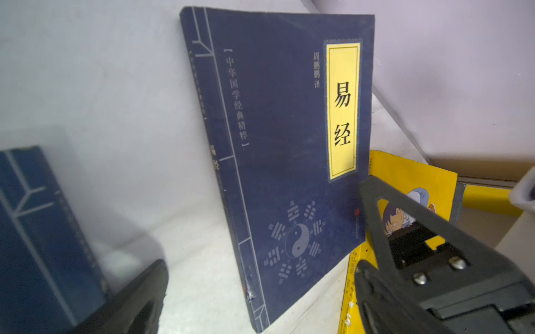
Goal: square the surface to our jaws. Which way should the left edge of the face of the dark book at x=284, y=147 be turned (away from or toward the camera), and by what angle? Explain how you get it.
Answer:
Normal (right, down, forward): [0.52, 0.18, -0.84]
Line between the fingertips: [1.00, 0.00, 0.04]
Result: Turn it 29 degrees away from the camera.
